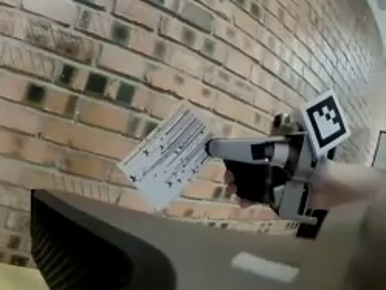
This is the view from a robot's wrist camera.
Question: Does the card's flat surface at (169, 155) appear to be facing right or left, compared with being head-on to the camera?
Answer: Right

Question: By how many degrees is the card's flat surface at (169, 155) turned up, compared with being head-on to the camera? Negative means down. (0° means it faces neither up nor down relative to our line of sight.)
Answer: -11

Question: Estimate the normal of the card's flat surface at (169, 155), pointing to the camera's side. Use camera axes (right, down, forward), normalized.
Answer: (0.32, 0.13, -0.94)

